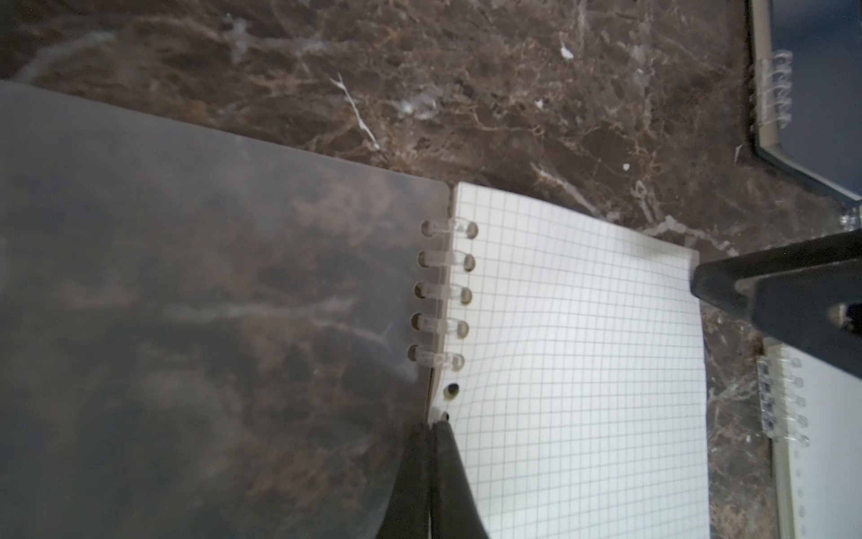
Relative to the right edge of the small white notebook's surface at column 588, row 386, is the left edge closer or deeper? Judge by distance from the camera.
Closer
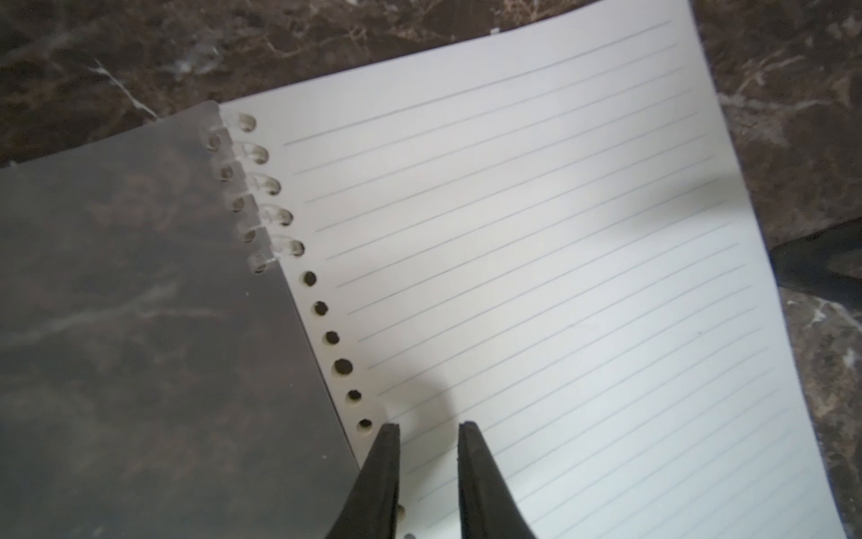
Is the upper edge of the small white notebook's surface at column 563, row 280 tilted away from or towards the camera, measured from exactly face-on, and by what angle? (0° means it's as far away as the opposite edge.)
Away by 1°
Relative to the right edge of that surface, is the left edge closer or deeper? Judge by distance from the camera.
Closer
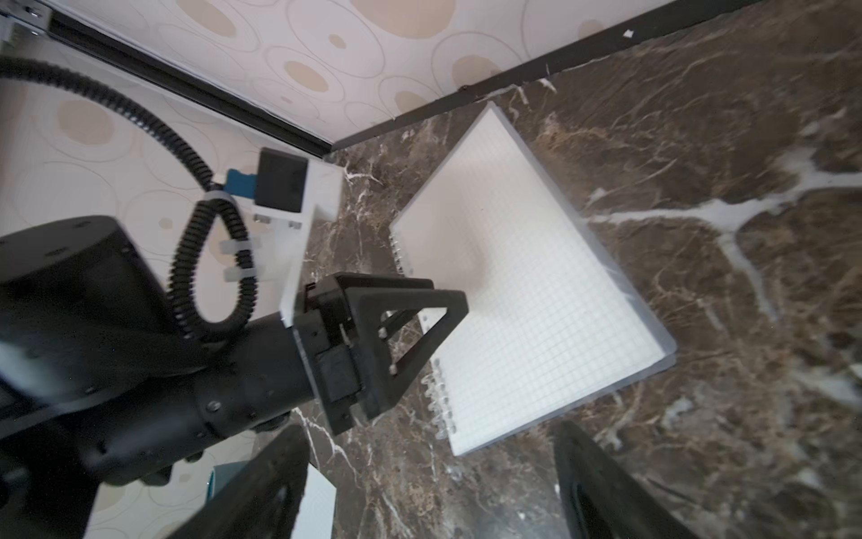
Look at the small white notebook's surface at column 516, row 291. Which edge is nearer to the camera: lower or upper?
Lower
